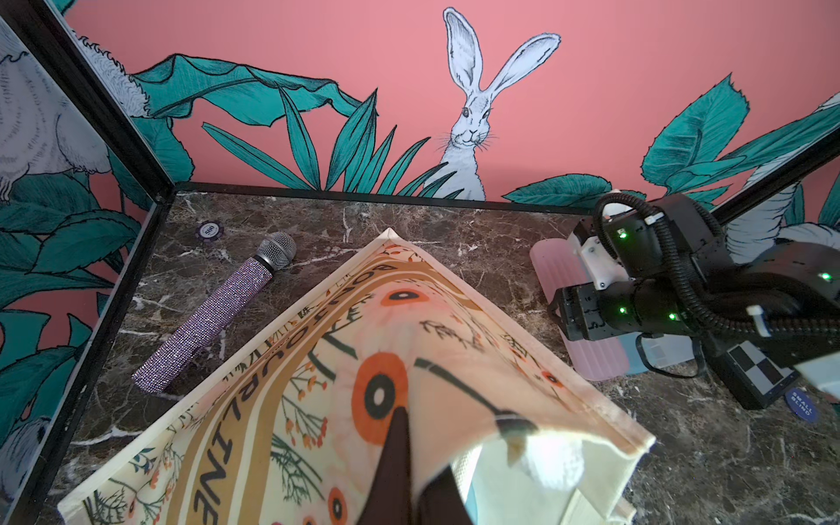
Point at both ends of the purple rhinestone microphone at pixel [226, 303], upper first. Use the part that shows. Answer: [291, 237] and [141, 389]
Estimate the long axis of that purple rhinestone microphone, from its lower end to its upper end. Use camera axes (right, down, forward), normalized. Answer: x=0.51, y=-0.72, z=0.47
